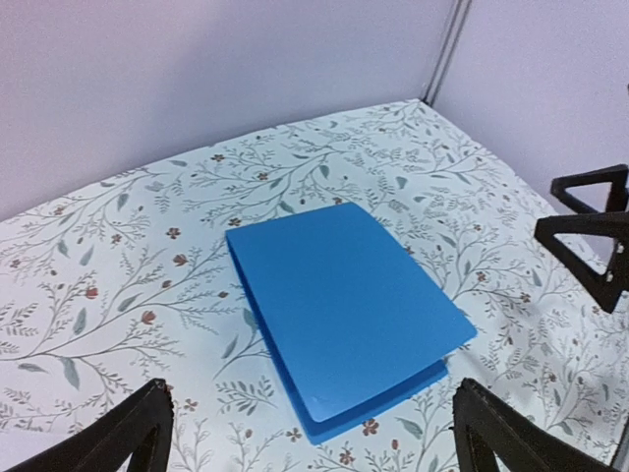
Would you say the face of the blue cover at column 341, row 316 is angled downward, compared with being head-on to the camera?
No
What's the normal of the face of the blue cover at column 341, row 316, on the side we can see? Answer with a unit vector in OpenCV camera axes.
[0.04, -0.73, -0.68]
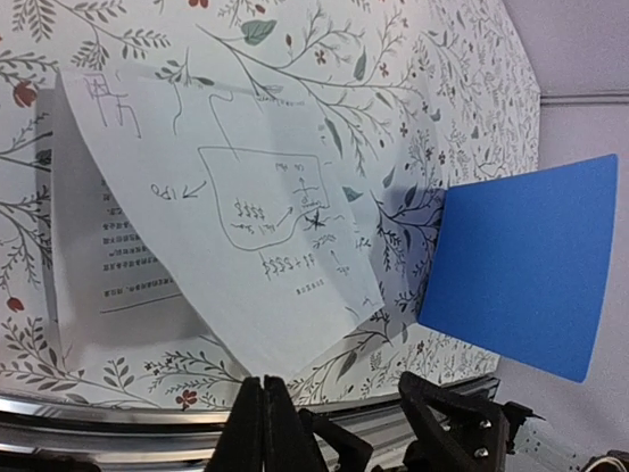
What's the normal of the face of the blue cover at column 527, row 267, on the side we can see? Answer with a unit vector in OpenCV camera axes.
[-0.92, -0.23, -0.32]
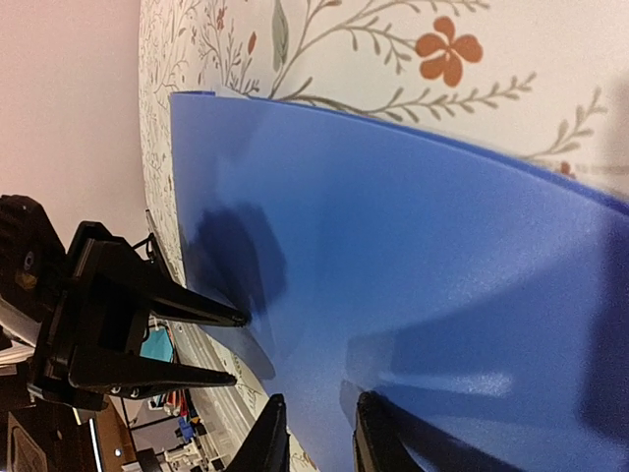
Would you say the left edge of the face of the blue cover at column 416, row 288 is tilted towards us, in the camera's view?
No
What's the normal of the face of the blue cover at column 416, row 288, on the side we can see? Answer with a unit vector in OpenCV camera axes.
[-0.82, 0.22, -0.52]
